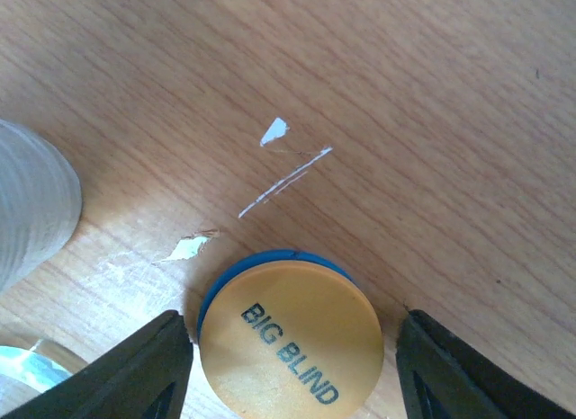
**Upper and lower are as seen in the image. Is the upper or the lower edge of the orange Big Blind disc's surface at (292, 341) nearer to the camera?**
upper

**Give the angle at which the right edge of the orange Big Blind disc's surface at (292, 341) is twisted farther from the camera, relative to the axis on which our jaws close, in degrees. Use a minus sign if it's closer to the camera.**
-1

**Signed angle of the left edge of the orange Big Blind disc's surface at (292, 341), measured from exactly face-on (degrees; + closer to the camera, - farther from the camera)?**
-2

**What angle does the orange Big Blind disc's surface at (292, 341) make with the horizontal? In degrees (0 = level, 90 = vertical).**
1°

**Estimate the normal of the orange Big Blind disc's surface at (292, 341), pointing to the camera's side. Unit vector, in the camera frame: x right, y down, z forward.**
x=-0.04, y=0.19, z=-0.98

